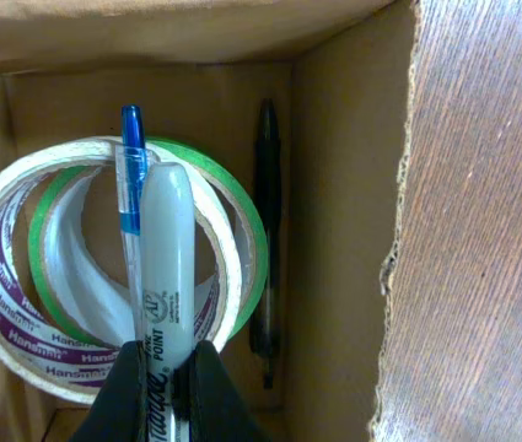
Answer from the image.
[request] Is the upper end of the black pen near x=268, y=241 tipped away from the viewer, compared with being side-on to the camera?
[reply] No
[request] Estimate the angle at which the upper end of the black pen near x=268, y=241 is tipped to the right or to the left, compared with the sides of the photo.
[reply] 1° right
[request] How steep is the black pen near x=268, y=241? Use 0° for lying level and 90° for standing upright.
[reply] 1°
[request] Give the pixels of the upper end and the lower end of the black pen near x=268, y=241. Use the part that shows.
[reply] x=270, y=98 and x=266, y=388
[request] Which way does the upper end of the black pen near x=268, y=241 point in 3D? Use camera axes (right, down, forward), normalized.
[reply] (0.00, -0.96, -0.29)
